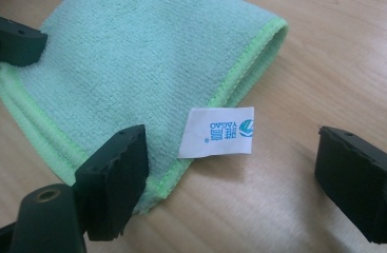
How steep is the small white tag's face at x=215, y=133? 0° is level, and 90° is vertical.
22°
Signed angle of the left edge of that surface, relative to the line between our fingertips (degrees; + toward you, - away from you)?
-7
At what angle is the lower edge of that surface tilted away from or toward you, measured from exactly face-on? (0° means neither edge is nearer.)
5° toward
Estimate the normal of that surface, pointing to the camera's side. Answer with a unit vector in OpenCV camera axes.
[-0.20, -0.11, -0.97]
